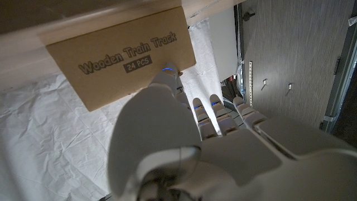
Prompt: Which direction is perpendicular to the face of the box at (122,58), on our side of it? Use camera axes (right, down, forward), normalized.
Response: [0.39, 0.27, -0.88]

